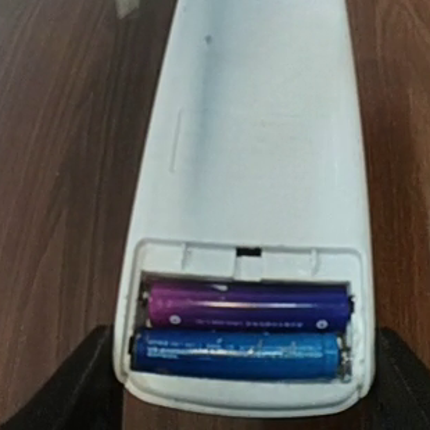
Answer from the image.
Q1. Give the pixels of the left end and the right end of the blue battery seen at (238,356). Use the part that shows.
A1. (133,348) and (344,357)

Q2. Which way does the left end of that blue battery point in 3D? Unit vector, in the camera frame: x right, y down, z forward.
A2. x=-1.00, y=-0.04, z=0.08

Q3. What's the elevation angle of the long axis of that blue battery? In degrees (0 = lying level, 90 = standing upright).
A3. 29°

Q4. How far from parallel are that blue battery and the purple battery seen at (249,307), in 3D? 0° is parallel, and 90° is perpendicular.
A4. 1°

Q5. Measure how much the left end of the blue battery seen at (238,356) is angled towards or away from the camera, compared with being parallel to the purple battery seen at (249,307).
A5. 0°

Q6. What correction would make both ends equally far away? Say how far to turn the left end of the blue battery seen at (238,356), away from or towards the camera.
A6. Turn it towards the camera by 1°

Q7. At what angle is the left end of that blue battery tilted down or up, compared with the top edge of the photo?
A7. Up by 2°

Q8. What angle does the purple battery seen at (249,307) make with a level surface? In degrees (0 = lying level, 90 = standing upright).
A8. 29°

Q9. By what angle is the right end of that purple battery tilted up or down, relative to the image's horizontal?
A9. Down by 2°

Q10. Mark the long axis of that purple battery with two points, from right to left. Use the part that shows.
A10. (351,309) and (147,300)

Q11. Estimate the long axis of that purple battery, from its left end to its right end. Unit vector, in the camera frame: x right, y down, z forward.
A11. x=0.99, y=0.05, z=-0.09

